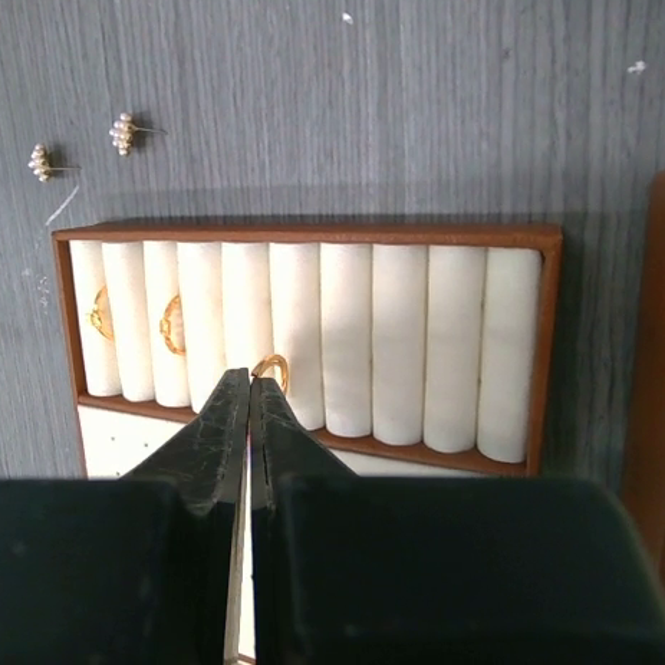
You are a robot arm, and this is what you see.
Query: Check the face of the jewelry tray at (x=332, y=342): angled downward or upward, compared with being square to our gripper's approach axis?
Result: upward
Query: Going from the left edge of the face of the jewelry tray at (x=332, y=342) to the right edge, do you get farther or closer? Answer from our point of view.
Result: closer
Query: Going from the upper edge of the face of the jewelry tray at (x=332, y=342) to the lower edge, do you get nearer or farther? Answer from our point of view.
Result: farther
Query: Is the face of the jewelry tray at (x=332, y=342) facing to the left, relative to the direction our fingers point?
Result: yes
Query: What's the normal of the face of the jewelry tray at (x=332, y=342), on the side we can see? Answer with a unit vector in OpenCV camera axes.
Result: [-0.31, 0.25, -0.91]
